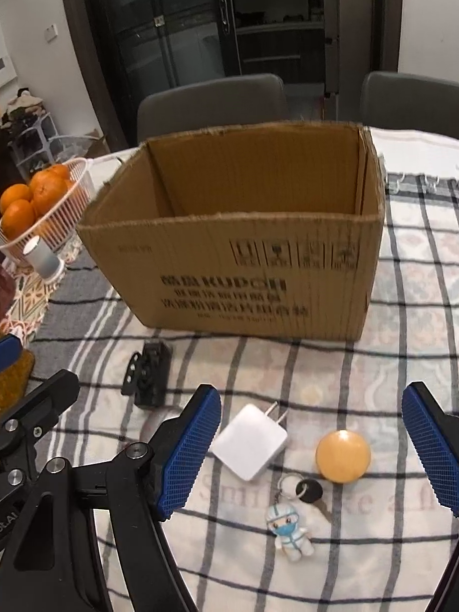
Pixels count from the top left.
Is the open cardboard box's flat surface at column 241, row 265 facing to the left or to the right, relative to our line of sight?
To the left.
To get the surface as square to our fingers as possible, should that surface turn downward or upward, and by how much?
Turn it upward by 42°.
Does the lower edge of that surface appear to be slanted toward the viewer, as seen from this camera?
No.
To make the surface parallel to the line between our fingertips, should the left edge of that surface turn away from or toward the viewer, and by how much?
Turn it toward the viewer by 5°.
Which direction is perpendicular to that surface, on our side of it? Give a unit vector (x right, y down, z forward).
[-0.22, 0.83, -0.51]
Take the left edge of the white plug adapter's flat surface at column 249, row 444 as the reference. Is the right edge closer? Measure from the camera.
Yes.
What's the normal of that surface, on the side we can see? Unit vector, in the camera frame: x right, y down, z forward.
[-0.25, -0.55, -0.80]
